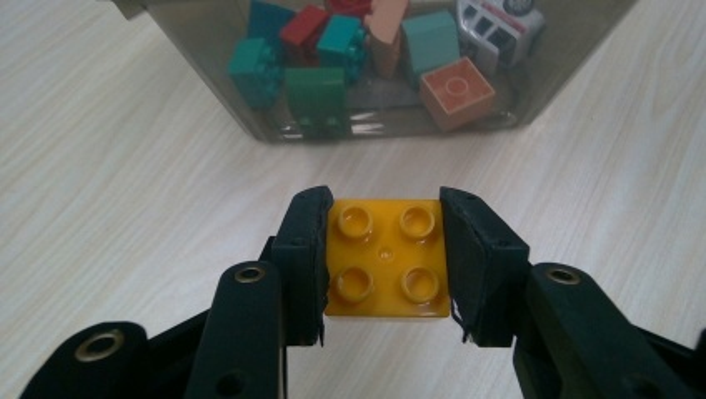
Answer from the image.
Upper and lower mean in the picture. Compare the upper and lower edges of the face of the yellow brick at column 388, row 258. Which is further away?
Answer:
The upper edge.
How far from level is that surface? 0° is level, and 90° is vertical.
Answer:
7 degrees.
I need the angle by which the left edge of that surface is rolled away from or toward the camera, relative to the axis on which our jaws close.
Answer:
0 degrees.
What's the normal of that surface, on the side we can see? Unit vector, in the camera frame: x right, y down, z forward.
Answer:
(0.01, -0.34, -0.94)
